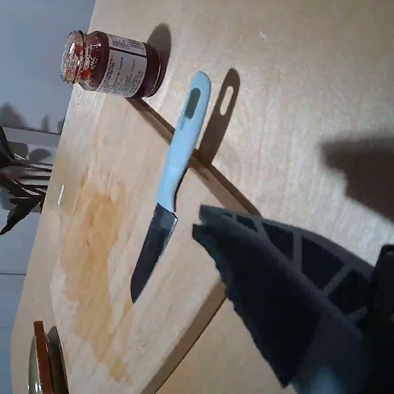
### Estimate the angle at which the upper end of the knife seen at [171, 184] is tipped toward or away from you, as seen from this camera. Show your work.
Ends: upper [203, 72]; lower [134, 302]
Axis, lower to upper (right, down, forward): (0.30, -0.86, -0.42)
Result: 28 deg toward

